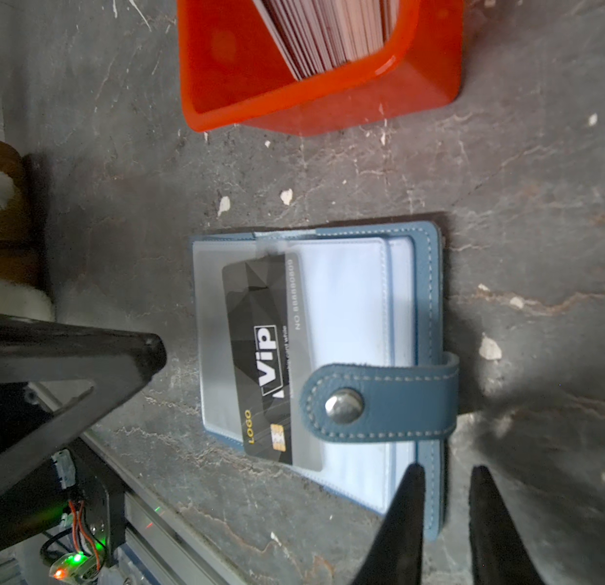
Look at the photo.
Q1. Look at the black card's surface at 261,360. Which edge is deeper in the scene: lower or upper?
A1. the lower edge

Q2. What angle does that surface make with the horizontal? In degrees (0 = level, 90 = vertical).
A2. 2 degrees

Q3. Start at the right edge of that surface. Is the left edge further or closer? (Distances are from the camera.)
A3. further

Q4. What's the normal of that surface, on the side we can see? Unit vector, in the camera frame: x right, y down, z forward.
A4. x=-0.77, y=0.08, z=-0.63

